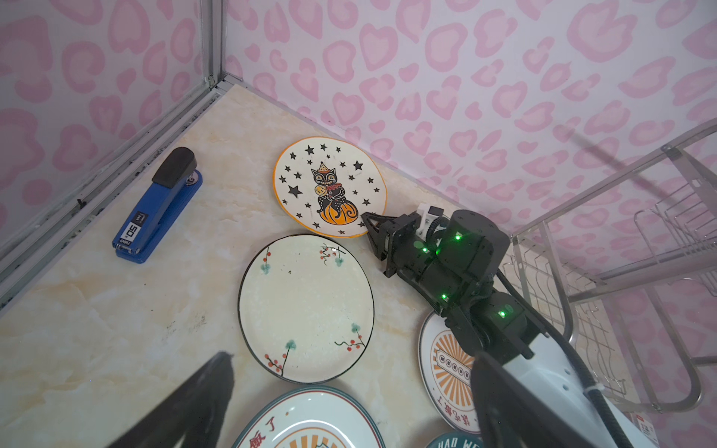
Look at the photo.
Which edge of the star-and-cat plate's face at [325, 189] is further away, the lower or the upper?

Upper.

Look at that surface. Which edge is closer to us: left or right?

Left.

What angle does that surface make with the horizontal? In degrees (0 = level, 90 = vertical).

2 degrees.

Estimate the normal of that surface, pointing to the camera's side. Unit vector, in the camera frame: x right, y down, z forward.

(0.42, -0.47, -0.78)

